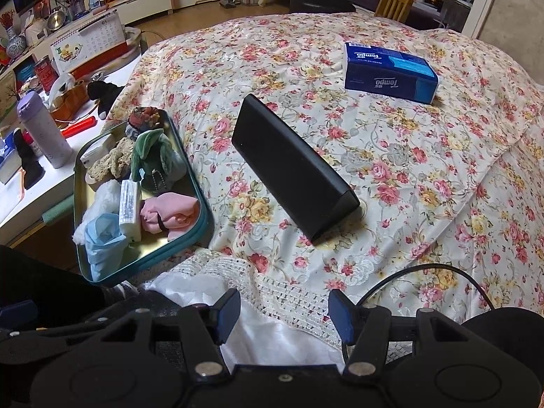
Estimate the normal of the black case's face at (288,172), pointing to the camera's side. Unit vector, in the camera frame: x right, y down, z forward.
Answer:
(-0.78, 0.24, -0.59)
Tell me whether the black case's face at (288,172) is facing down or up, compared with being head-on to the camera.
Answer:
down
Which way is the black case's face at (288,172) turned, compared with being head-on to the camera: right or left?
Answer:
left
